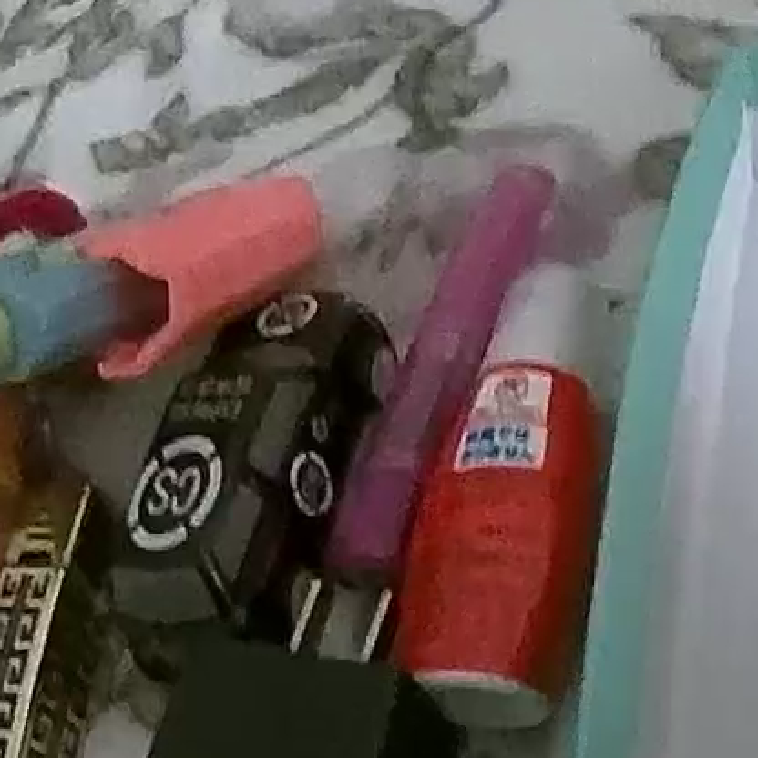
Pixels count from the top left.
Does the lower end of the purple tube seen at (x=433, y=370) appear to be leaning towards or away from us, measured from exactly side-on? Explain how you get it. Ends: lower (x=346, y=583); upper (x=537, y=165)
Axis, upper to lower (right, down, forward): x=-0.36, y=0.79, z=-0.49
Result: Towards us.
